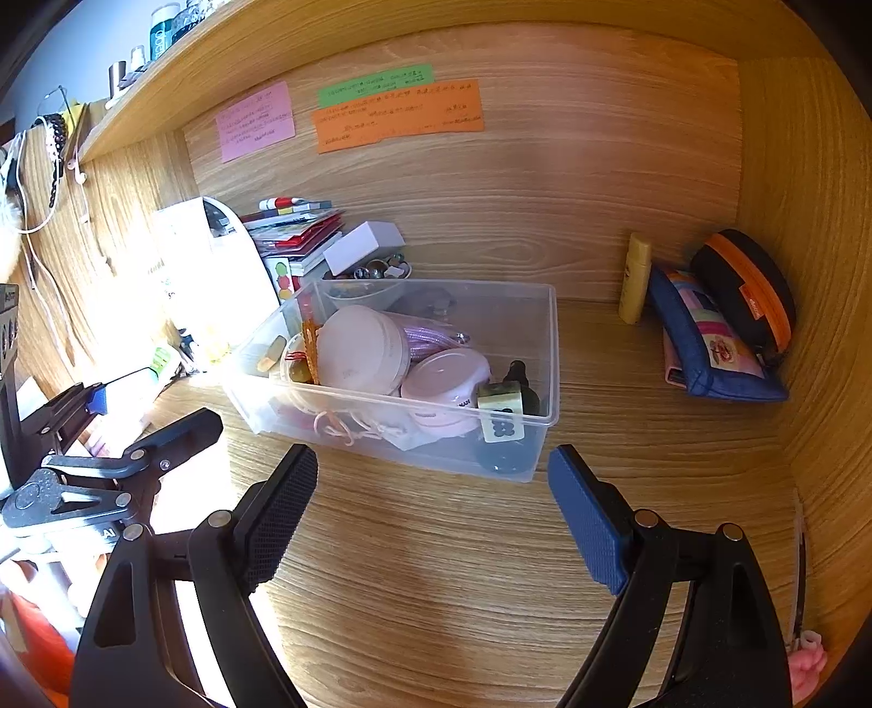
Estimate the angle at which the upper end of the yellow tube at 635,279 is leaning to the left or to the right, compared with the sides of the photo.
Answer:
to the right by 9°
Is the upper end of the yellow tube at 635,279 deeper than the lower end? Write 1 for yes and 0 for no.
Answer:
0
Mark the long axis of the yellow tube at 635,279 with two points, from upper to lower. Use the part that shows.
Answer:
641,234 and 627,323
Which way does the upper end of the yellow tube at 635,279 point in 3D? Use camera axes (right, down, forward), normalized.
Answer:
(-0.13, -0.79, -0.60)
